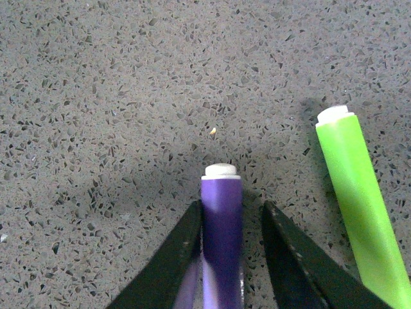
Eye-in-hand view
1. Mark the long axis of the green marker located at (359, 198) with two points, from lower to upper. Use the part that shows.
(396, 308) and (330, 107)
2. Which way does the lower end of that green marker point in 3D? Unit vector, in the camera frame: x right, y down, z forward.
x=0.24, y=0.96, z=-0.15
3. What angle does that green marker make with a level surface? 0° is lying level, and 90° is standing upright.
1°
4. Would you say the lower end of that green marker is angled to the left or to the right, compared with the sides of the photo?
Right
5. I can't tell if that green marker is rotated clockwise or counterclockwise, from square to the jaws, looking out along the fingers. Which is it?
CCW
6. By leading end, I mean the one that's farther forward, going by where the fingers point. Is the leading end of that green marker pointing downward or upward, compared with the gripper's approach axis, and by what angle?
51° up
